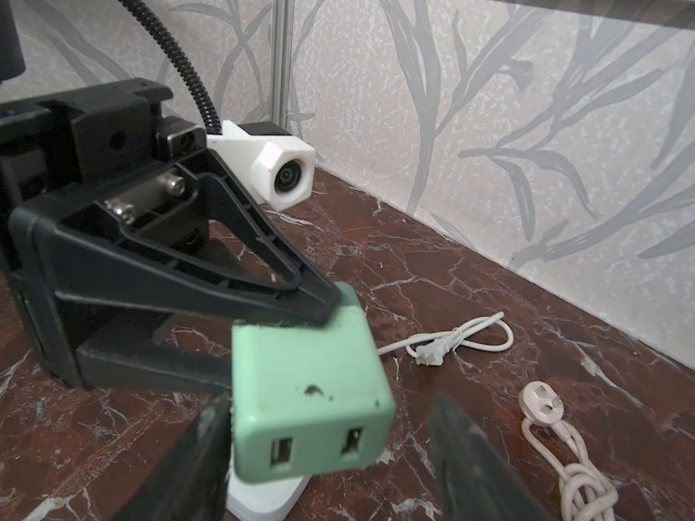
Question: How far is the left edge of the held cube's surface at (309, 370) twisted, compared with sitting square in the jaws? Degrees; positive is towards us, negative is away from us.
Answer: 8

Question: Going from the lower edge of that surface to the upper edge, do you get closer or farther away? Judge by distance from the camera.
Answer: Farther away

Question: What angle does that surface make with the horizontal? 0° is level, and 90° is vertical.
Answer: 4 degrees

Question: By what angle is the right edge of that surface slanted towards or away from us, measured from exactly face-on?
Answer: Away from us by 8 degrees

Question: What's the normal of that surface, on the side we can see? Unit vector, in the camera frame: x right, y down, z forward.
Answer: x=0.18, y=-0.74, z=-0.65

